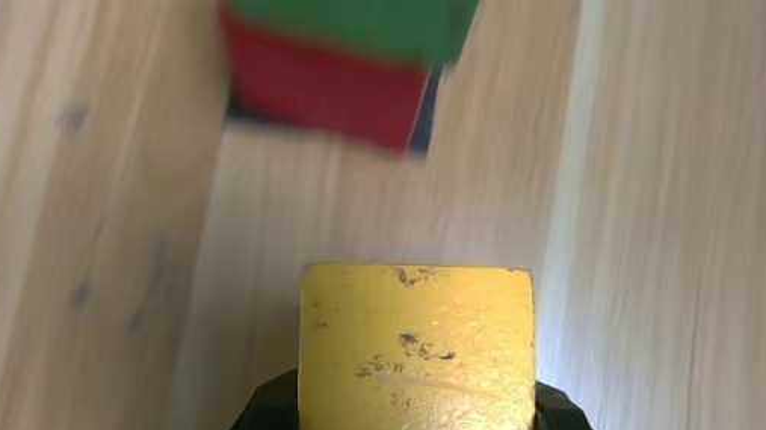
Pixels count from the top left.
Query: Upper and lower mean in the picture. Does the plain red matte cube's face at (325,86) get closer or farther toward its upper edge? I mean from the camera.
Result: Closer.
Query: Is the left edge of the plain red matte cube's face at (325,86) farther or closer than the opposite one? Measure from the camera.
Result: Farther.
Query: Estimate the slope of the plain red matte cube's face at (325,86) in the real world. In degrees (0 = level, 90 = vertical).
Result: 89°.
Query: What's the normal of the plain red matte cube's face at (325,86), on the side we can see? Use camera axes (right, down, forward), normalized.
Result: x=-0.28, y=0.89, z=-0.36
